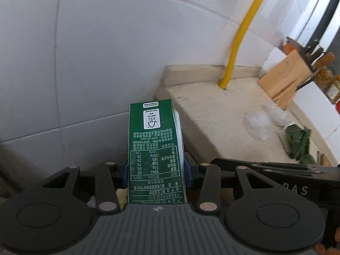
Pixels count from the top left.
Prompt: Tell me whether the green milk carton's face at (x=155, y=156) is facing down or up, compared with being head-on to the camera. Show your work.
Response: Normal (right, down, forward): [-0.06, -0.52, -0.85]
Result: Up

